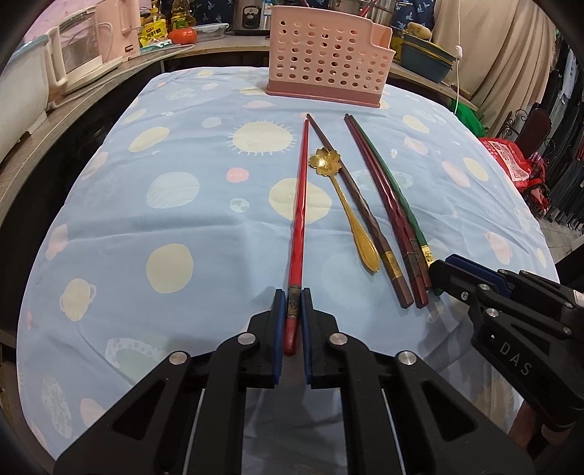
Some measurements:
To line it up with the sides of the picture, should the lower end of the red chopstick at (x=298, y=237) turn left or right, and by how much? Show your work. Ends: lower (x=289, y=355); upper (x=306, y=119)
Result: turn it 4° right
